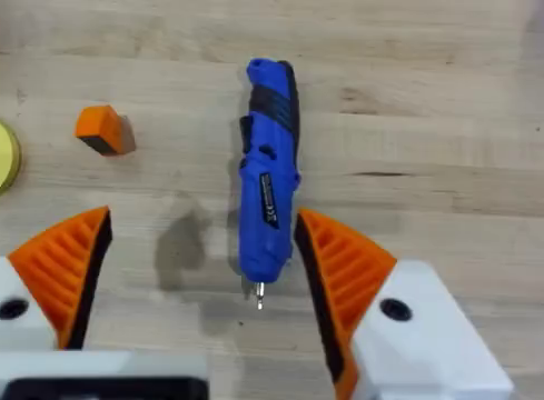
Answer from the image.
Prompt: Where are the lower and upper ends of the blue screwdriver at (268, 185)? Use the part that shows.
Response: (260, 309) and (275, 59)

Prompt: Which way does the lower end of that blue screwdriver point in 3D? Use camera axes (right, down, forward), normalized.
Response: x=-0.06, y=0.99, z=-0.12

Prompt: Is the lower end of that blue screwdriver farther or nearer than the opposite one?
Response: nearer

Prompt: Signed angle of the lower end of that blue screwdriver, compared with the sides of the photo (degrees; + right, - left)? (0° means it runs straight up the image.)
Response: -3

